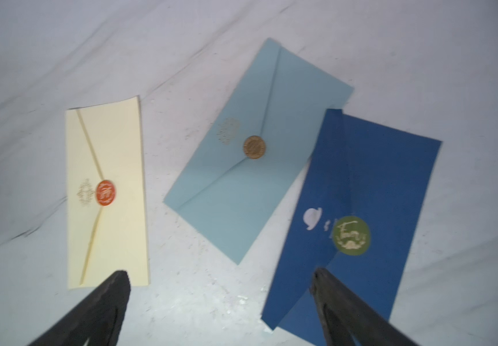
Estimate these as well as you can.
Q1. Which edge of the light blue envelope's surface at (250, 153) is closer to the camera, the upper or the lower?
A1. lower

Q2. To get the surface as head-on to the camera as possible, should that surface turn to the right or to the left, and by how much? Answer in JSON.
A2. {"turn": "right", "degrees": 1}

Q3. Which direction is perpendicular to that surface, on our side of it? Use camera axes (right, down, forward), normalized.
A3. (-0.02, -0.08, -1.00)

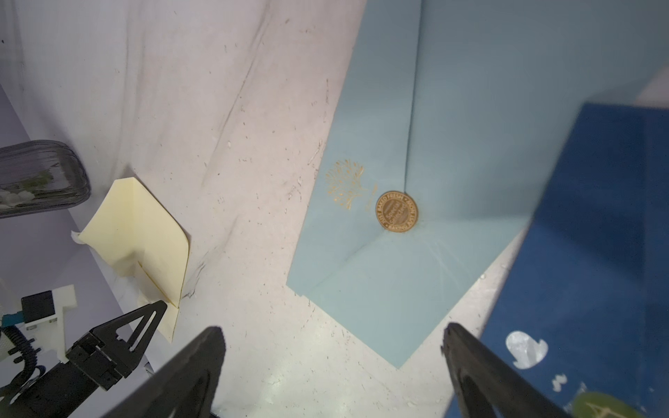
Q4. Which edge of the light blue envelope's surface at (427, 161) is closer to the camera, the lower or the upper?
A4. upper

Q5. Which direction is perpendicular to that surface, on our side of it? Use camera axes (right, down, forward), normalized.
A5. (-0.46, 0.36, -0.81)

